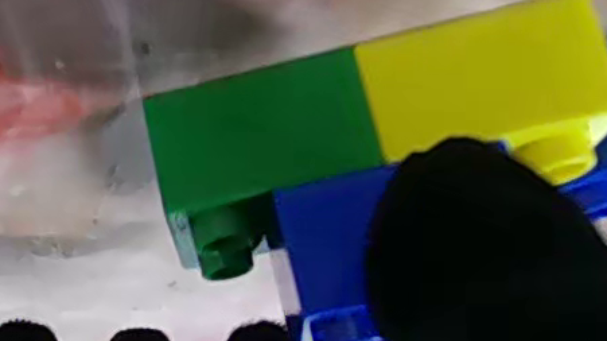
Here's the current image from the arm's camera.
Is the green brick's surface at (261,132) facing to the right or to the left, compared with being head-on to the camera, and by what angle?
0°
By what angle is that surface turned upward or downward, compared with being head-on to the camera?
Up by 20°
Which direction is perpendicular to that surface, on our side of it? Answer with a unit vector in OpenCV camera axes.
x=0.06, y=-0.29, z=-0.96
